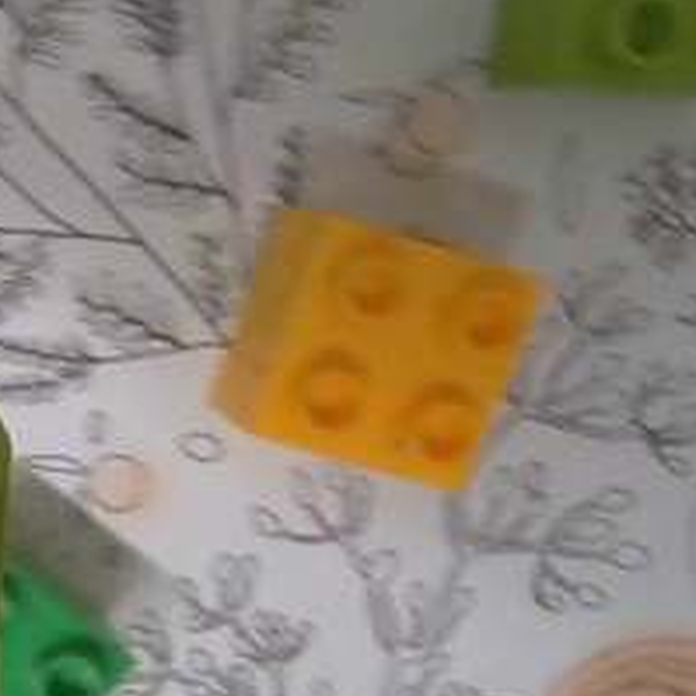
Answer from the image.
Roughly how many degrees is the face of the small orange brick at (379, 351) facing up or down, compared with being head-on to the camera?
8 degrees down
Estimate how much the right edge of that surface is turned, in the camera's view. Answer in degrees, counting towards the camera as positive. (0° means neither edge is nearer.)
-21
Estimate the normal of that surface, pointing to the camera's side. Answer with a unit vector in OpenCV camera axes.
(0.34, 0.14, -0.93)
